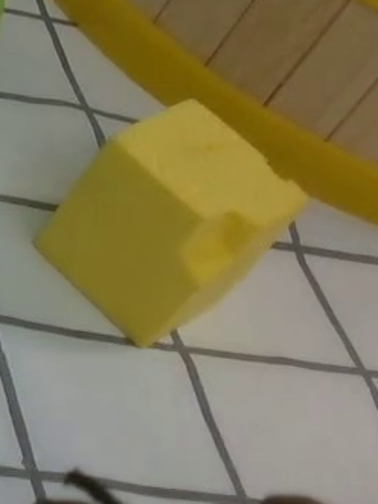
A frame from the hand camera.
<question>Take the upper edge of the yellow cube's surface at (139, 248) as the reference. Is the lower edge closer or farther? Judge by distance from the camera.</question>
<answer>farther</answer>
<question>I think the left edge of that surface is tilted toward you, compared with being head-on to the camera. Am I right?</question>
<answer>nope</answer>
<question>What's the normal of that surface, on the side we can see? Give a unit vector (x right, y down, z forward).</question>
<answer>x=-0.47, y=0.29, z=-0.83</answer>
